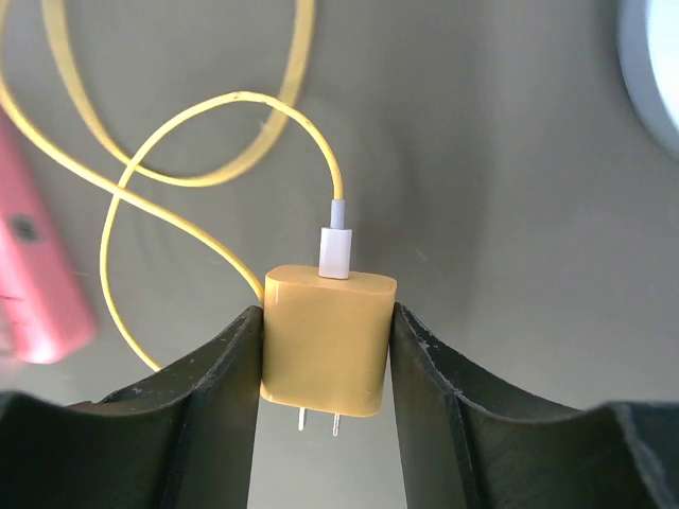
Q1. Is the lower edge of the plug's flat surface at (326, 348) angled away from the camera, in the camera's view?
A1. Yes.

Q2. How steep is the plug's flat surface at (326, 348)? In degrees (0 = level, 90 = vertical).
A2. 19 deg.

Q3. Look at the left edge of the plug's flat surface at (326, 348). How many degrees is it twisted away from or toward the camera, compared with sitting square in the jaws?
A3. Away from the camera by 7 deg.

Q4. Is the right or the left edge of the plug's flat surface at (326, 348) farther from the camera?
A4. The left edge.

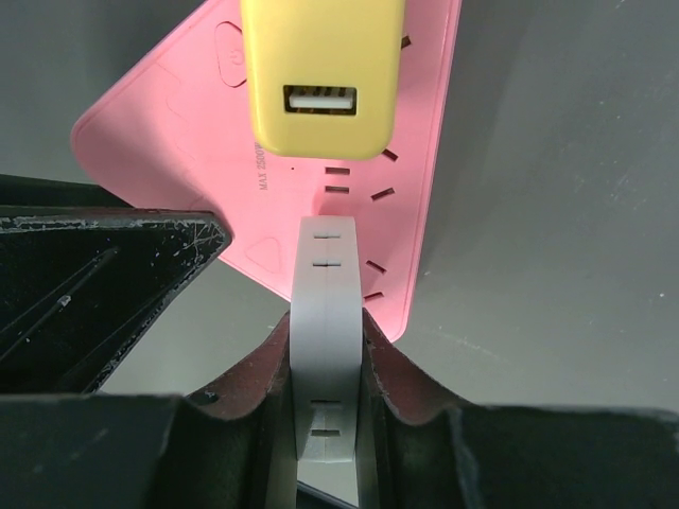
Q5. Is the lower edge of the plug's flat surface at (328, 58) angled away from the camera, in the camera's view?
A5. Yes.

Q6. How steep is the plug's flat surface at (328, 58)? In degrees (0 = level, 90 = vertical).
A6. 13 deg.

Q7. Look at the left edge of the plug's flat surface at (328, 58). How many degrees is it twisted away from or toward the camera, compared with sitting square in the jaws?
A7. Away from the camera by 3 deg.

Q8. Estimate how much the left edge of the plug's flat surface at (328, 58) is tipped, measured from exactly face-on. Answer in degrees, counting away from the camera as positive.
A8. 4

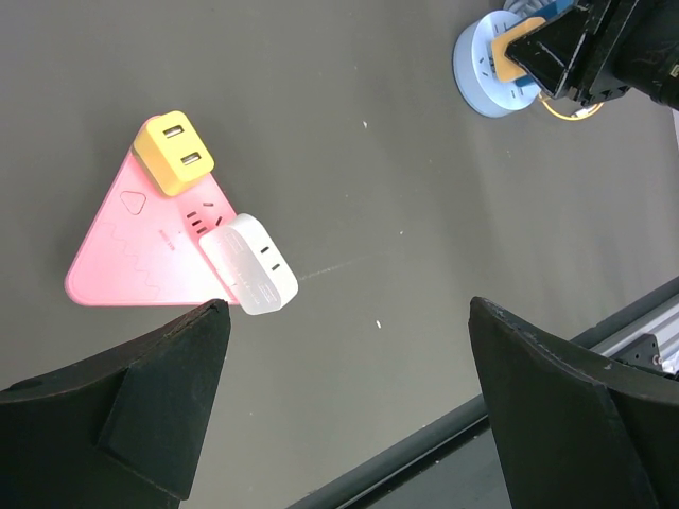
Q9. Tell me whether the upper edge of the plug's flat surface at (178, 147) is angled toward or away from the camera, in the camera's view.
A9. Away from the camera.

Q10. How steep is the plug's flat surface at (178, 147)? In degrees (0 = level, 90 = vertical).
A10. 10 deg.

